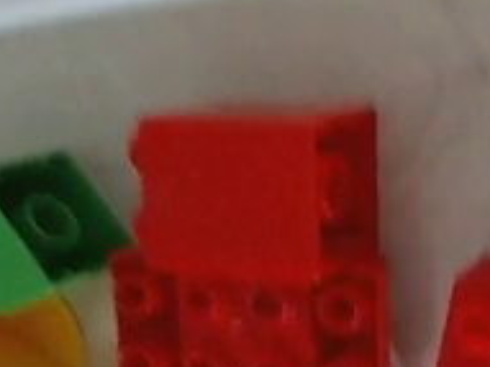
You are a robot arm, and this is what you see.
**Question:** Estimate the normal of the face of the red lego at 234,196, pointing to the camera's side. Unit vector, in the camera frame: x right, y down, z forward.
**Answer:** (-0.48, 0.18, -0.86)

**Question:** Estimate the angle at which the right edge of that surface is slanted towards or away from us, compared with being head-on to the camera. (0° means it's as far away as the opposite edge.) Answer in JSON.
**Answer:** {"direction": "towards", "degrees": 30}

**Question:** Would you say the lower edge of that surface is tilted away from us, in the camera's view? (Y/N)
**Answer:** Y

